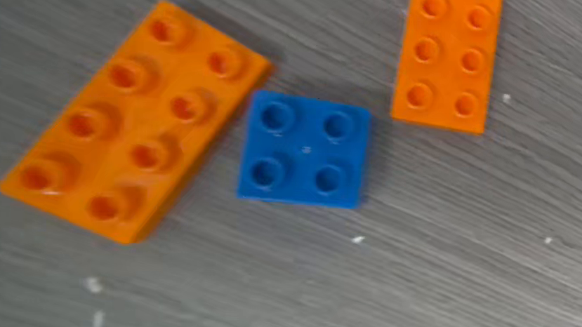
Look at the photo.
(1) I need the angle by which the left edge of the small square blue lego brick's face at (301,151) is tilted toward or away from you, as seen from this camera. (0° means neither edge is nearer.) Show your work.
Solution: Normal (right, down, forward): x=-0.16, y=-0.08, z=-0.98
Result: 8 deg away from me
